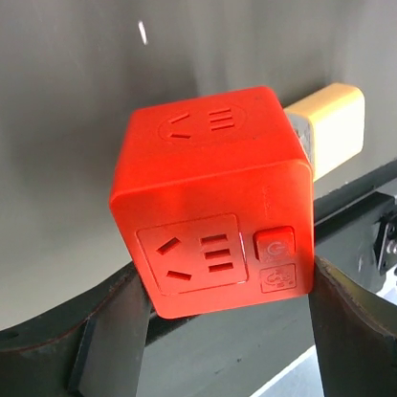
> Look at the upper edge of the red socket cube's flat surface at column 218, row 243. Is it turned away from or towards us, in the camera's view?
Towards us.
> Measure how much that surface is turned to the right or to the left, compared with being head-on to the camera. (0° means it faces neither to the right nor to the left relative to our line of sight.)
To the right by 6 degrees.
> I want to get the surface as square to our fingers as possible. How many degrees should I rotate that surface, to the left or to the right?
Turn it to the left by 7 degrees.
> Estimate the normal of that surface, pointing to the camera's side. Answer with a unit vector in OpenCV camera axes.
x=0.04, y=0.53, z=-0.85
